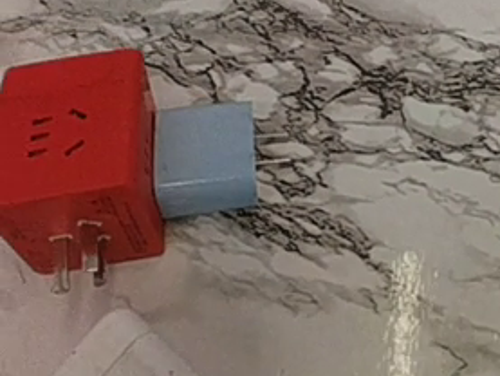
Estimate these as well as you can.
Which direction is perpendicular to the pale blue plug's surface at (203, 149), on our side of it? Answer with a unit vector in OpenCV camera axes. (-0.06, -0.46, -0.89)
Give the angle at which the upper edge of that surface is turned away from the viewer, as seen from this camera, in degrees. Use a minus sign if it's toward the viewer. 31
